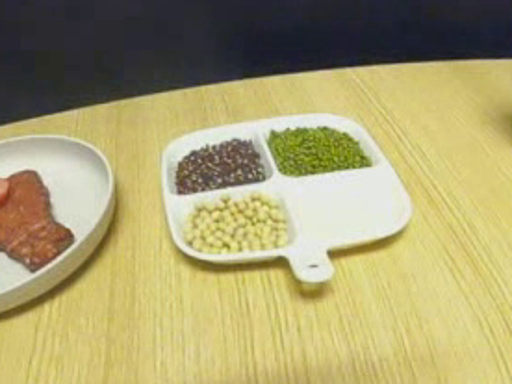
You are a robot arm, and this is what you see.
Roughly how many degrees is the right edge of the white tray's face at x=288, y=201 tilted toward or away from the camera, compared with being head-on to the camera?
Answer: 4 degrees toward the camera
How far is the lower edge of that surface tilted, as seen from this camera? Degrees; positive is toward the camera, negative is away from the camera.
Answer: 51
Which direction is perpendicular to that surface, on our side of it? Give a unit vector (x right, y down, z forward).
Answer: [-0.09, -0.79, -0.61]
